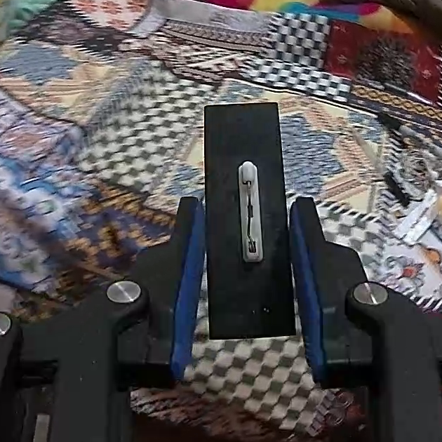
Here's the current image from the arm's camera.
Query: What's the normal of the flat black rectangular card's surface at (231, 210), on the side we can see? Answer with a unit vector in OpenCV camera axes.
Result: x=-0.11, y=-0.27, z=-0.96
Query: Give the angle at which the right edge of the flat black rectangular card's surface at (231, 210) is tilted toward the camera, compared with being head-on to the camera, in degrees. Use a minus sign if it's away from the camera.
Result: 5
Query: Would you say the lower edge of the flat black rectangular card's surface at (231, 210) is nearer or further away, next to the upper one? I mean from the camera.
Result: nearer
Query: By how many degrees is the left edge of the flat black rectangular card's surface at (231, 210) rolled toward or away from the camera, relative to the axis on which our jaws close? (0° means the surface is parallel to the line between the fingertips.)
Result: 4 degrees away from the camera
